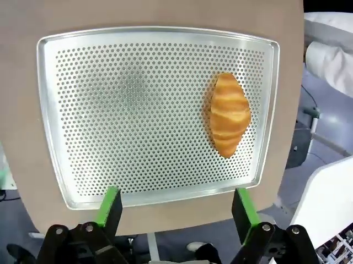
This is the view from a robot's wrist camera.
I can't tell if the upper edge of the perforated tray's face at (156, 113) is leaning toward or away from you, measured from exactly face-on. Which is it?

toward

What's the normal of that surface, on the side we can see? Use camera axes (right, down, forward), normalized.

x=0.23, y=0.33, z=-0.92

